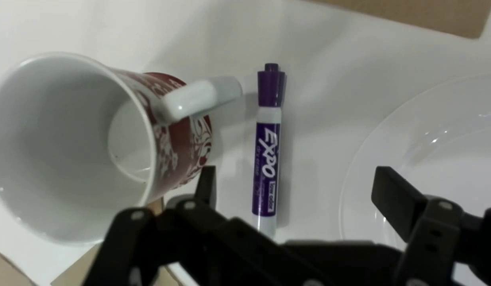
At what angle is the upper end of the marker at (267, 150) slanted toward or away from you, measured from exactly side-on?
Toward by 7 degrees.
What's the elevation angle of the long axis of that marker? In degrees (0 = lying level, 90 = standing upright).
3 degrees.
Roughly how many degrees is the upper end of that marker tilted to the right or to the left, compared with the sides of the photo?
Right by 3 degrees.
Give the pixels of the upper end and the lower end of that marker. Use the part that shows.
(271, 63) and (263, 237)
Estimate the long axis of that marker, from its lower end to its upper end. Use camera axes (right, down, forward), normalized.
x=0.04, y=-0.99, z=-0.09
